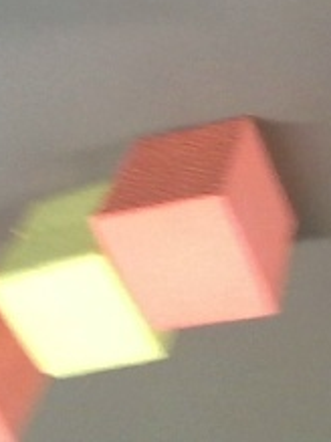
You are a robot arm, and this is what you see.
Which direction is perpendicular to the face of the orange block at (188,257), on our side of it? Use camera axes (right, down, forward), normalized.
x=-0.24, y=0.62, z=-0.75
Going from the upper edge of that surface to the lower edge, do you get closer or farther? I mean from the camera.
farther
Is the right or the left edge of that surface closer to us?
the right edge
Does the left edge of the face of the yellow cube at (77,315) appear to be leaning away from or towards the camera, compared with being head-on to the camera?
away from the camera
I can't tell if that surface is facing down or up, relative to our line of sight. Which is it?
down
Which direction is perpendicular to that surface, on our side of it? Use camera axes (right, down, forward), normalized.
x=-0.25, y=0.62, z=-0.74
